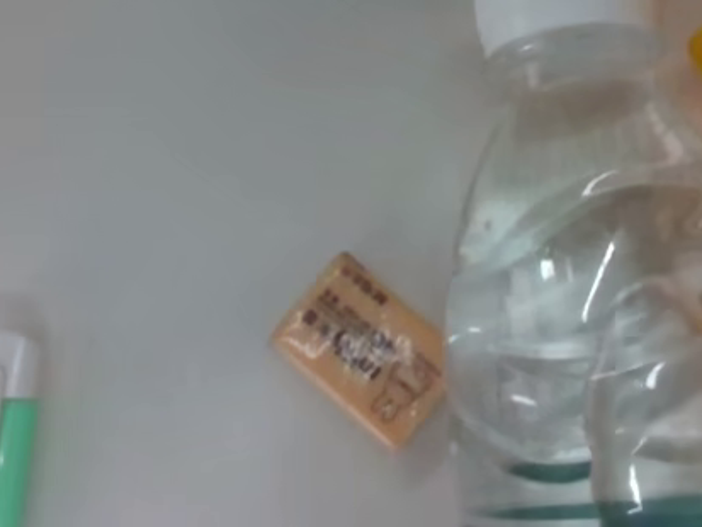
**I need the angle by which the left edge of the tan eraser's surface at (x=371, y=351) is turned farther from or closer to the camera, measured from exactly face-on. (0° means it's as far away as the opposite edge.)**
closer to the camera by 1 deg

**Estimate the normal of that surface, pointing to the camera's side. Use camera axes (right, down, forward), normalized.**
(-0.01, 0.00, -1.00)

